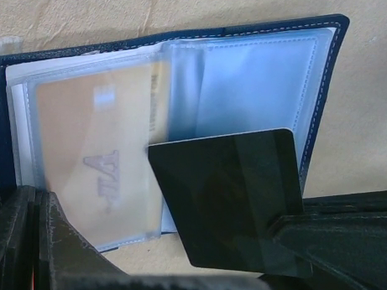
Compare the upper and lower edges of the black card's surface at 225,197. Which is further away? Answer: The lower edge.
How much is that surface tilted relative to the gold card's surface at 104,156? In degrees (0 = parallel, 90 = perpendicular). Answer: 41 degrees.
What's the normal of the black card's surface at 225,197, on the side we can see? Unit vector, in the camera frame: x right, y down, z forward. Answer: [-0.12, 0.53, -0.84]
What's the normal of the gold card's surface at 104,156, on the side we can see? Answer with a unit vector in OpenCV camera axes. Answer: [0.56, 0.43, -0.71]
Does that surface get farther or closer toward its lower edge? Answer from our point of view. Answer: Farther.
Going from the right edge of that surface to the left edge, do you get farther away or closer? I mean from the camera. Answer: Closer.
